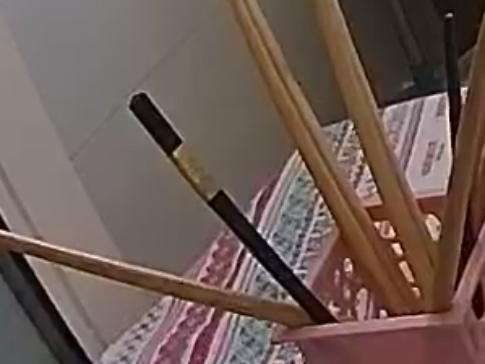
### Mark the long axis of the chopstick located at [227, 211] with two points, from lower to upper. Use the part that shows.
[328, 322] and [133, 95]

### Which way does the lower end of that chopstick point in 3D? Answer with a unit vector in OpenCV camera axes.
x=0.67, y=0.72, z=0.19

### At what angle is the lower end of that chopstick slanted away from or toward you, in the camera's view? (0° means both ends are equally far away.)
Away from me by 11°

